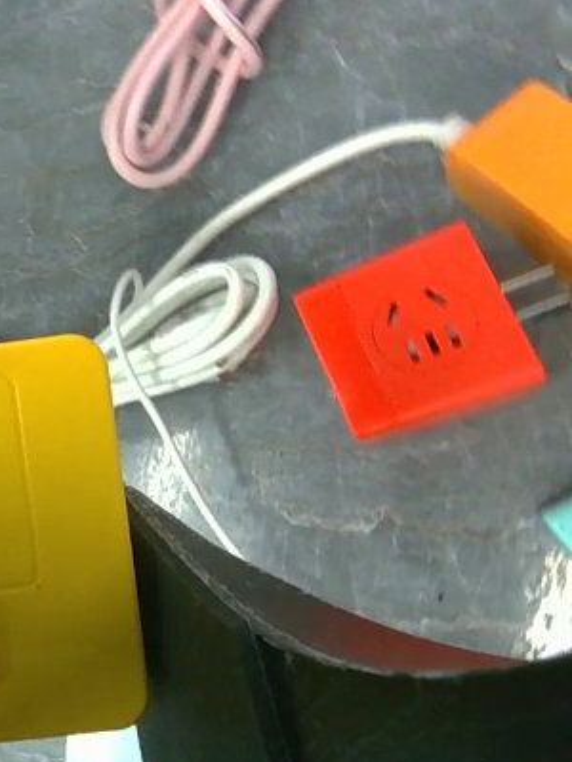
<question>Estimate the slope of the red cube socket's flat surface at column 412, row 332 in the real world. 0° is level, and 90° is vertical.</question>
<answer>1°</answer>
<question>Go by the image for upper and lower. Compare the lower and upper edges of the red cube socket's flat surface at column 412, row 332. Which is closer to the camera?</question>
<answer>lower</answer>
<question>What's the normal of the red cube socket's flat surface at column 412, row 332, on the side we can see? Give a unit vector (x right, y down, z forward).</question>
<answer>x=-0.21, y=-0.10, z=-0.97</answer>
